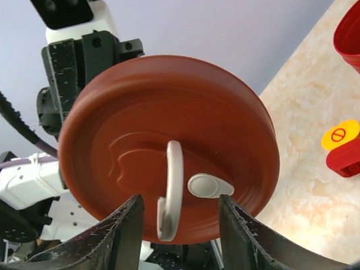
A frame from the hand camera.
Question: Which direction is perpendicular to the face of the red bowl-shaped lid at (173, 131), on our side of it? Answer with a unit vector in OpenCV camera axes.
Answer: x=-0.07, y=0.52, z=-0.85

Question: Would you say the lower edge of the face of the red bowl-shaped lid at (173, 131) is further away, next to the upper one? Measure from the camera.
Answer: yes

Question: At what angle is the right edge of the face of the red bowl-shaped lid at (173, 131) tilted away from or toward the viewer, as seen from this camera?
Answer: 6 degrees toward the viewer

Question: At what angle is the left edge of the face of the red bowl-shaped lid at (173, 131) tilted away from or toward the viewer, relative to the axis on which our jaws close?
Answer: 3 degrees away from the viewer

